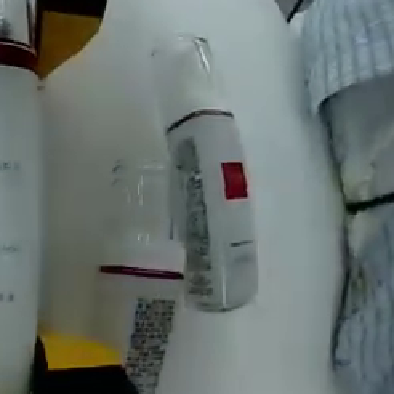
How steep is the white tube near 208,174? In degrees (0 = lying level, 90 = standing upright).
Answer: 2°
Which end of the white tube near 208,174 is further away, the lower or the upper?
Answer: The upper end
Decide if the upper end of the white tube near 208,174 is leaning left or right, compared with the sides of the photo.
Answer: Left
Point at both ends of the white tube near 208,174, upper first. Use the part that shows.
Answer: 170,40 and 221,312
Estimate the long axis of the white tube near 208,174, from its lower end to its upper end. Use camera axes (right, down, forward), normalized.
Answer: [-0.17, -0.98, 0.13]
